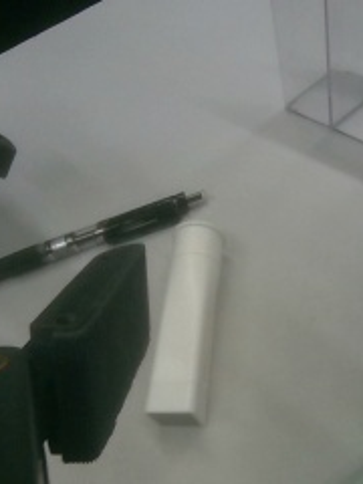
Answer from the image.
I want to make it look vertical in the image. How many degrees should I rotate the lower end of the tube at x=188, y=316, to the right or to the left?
Turn it right by 8°

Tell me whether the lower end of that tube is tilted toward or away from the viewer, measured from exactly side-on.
Toward

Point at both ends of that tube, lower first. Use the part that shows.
x=174, y=424 and x=202, y=216

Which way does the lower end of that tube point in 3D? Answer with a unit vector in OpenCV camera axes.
x=-0.13, y=0.80, z=-0.58

